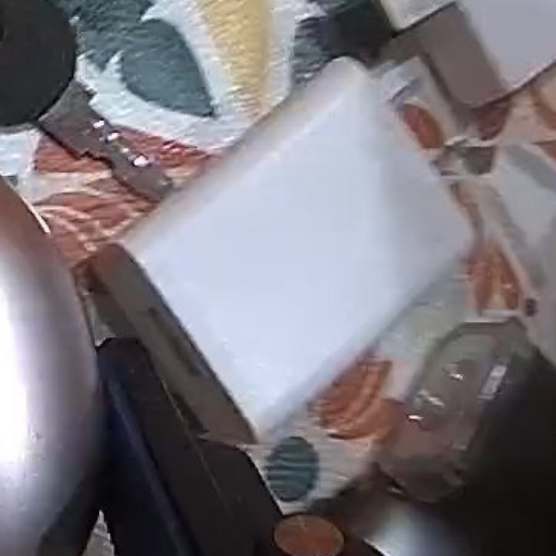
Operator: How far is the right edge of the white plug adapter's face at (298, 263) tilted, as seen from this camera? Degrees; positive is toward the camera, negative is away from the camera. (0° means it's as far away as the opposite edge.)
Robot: -26
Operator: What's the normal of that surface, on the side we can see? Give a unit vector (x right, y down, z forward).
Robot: x=0.42, y=-0.06, z=-0.91
